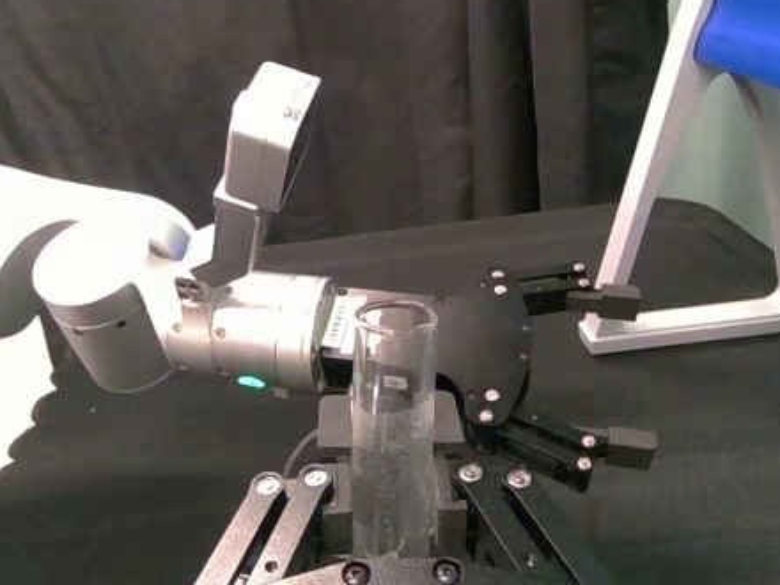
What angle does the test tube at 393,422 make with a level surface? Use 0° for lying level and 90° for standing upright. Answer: 69 deg.
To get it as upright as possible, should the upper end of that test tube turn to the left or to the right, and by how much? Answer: Turn it 9 deg left.
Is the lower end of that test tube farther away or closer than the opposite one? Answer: Farther away.
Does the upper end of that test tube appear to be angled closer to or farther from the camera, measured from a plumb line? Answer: Farther.
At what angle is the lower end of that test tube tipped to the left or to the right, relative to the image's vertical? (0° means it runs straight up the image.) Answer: 1 deg left.
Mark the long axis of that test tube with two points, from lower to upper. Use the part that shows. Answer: 391,559 and 396,299
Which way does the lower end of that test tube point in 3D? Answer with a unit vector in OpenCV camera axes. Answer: [-0.02, 0.98, 0.18]
